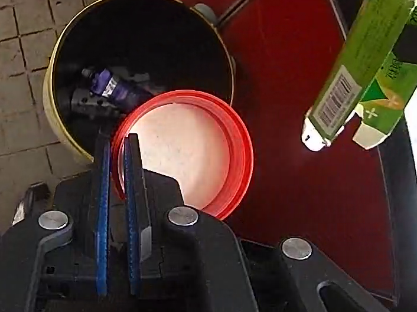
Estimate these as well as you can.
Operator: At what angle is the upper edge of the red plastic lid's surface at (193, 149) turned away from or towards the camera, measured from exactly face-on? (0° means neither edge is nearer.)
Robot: Towards the camera by 2°
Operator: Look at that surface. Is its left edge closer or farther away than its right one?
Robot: Closer
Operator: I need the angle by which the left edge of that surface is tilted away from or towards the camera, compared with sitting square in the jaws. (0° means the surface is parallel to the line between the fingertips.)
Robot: Towards the camera by 3°
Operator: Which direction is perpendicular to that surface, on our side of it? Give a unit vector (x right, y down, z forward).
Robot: [0.32, 0.06, -0.94]
